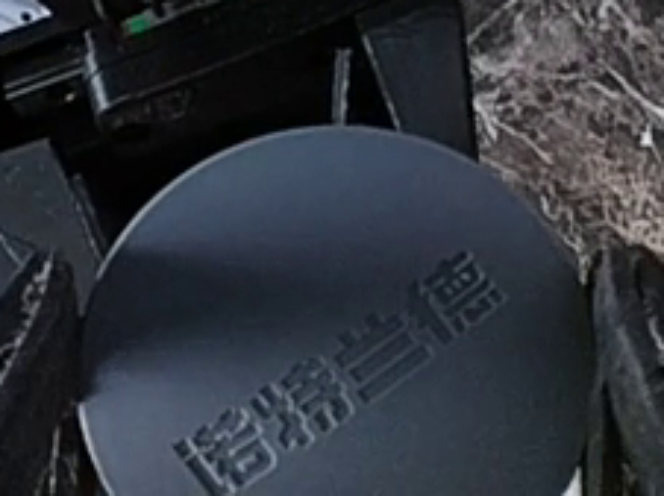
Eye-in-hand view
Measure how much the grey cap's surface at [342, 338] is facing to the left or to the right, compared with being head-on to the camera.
3° right
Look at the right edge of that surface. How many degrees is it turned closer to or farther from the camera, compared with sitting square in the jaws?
3° farther
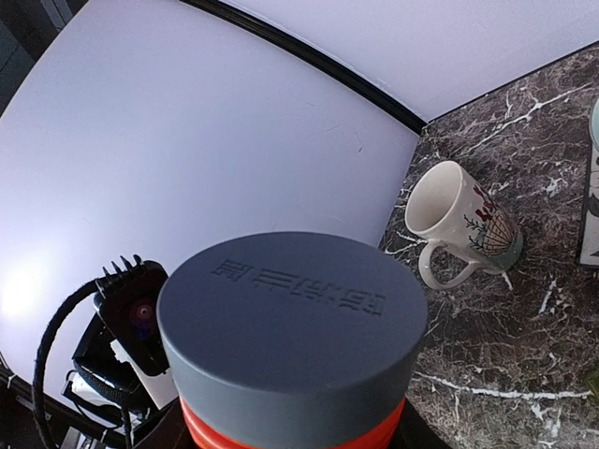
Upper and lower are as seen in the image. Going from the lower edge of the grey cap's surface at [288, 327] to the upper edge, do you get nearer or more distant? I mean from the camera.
more distant
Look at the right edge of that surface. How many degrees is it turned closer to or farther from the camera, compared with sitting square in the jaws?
1° farther
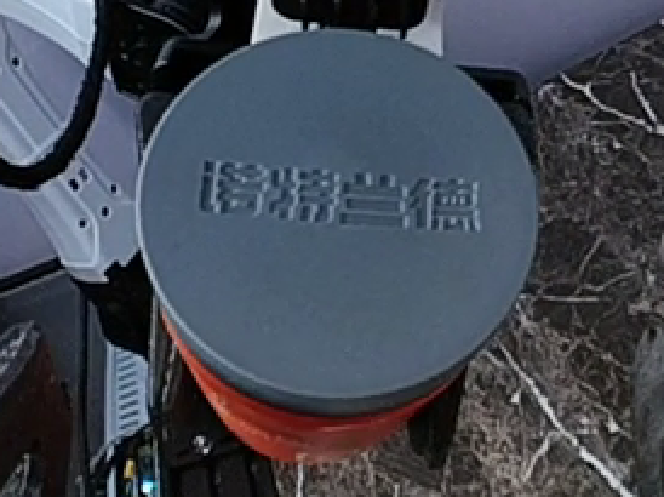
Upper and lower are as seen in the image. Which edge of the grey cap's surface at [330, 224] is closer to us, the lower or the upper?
lower
